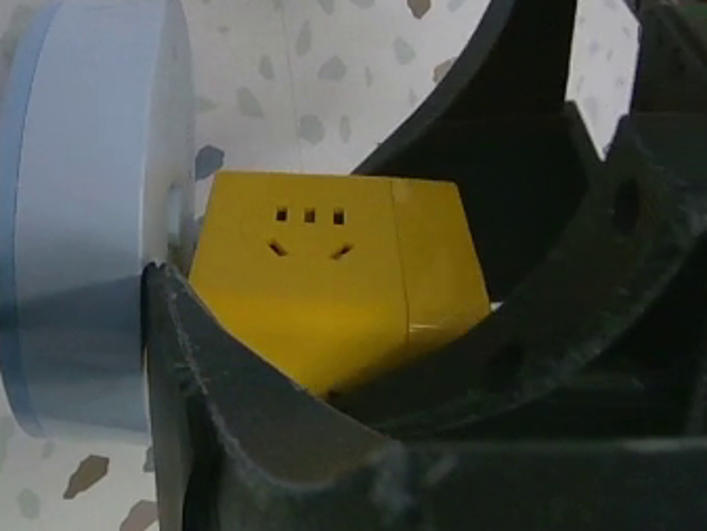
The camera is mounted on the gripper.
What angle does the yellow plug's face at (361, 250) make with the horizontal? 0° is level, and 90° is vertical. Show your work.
Normal (right, down, forward): (0.04, -0.79, -0.61)
Up: (0.77, 0.16, -0.62)
Result: 73 degrees
